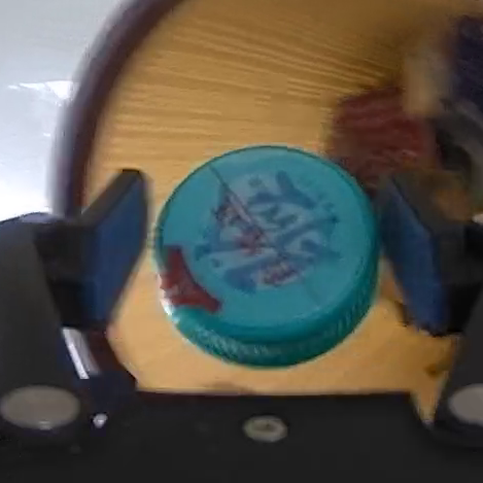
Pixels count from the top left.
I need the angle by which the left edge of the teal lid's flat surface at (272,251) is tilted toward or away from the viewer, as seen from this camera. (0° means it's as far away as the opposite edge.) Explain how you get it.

Normal (right, down, forward): [-0.13, -0.41, -0.90]
Result: away by 6 degrees

